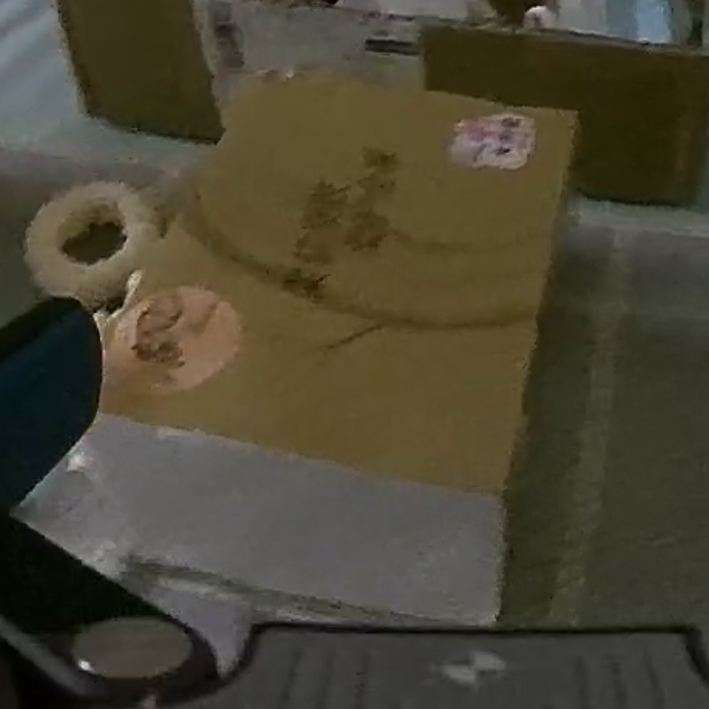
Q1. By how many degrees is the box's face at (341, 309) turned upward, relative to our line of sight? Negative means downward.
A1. 42

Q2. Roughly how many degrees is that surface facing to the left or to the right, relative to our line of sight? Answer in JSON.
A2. {"direction": "left", "degrees": 3}

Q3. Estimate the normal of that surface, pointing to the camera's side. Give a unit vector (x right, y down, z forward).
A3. x=-0.04, y=-0.64, z=-0.77

